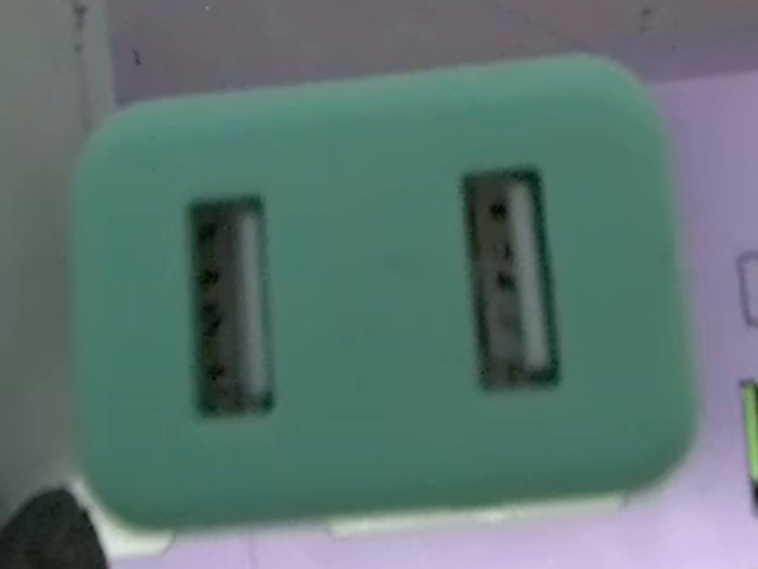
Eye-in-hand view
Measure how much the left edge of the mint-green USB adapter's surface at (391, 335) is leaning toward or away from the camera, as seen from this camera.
away from the camera by 5 degrees
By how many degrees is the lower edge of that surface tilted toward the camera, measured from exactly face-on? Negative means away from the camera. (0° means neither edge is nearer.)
-14
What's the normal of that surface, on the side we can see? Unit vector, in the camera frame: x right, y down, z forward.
x=-0.10, y=0.20, z=-0.97
